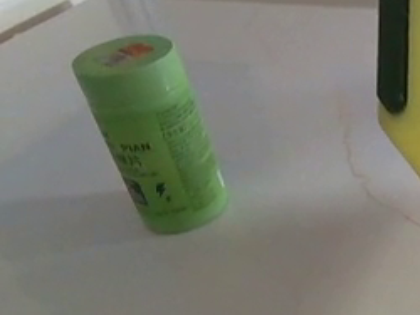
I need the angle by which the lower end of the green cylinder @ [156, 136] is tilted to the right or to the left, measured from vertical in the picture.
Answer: 24 deg to the right
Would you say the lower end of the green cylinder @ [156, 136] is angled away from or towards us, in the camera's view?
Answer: Away from us
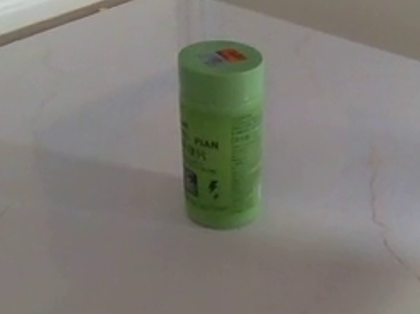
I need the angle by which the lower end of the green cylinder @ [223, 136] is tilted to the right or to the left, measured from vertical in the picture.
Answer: 4 deg to the right
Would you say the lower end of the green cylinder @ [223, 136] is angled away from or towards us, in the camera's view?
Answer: Away from us
